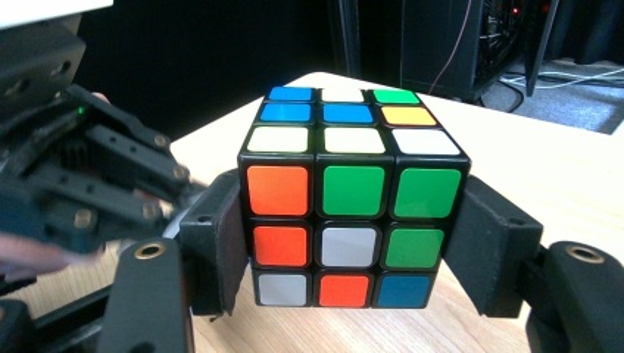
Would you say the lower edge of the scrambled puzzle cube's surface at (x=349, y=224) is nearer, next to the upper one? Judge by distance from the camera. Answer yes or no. No
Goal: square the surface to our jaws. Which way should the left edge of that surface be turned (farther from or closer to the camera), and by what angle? Turn it 1 degree closer to the camera
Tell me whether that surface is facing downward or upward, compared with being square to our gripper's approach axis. Downward
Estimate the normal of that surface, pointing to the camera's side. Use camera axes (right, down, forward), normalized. (0.00, 0.47, -0.88)
